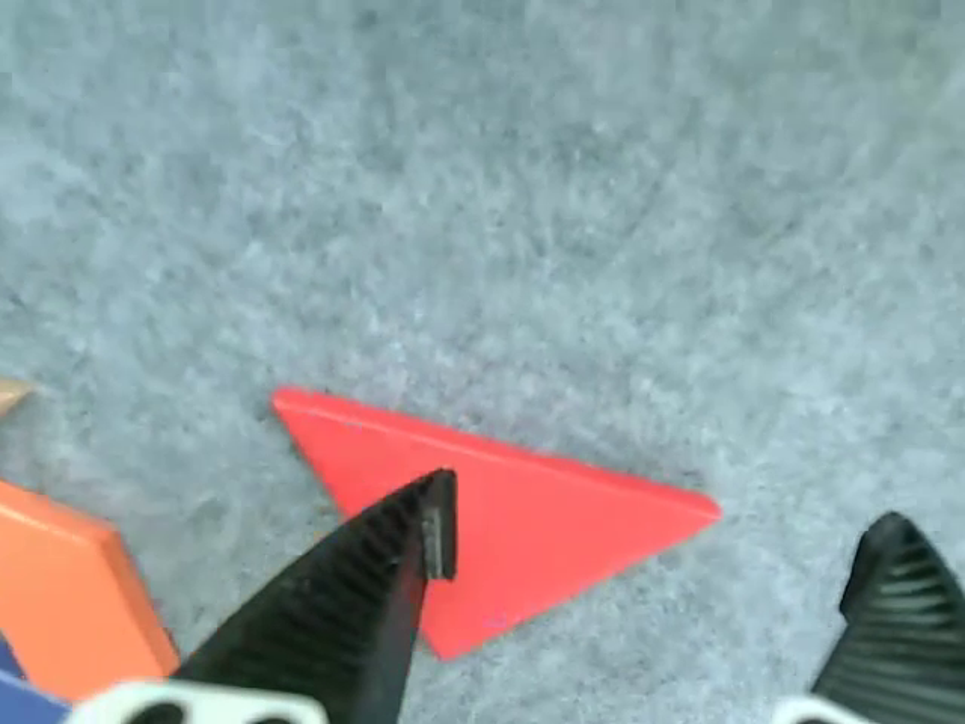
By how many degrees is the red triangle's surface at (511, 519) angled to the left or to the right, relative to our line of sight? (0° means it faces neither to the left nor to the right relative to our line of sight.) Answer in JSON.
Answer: {"direction": "right", "degrees": 3}
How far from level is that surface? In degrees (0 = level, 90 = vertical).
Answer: 4 degrees.
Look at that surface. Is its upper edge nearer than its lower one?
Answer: Yep.
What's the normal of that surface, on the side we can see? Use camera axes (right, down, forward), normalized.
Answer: (0.00, 0.31, -0.95)
